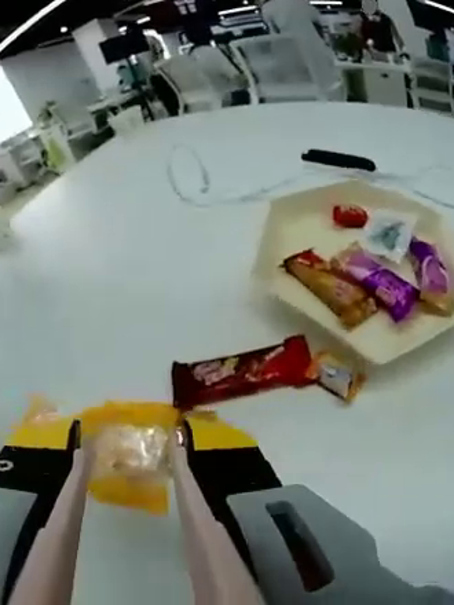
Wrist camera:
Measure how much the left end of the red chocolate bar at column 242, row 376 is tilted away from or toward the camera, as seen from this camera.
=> toward by 3°
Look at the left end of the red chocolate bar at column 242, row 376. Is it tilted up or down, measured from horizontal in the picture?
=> down
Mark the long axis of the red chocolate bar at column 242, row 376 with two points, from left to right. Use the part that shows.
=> column 171, row 389 and column 311, row 358
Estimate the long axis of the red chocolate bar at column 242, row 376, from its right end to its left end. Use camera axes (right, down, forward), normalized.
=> [-0.97, 0.22, -0.04]
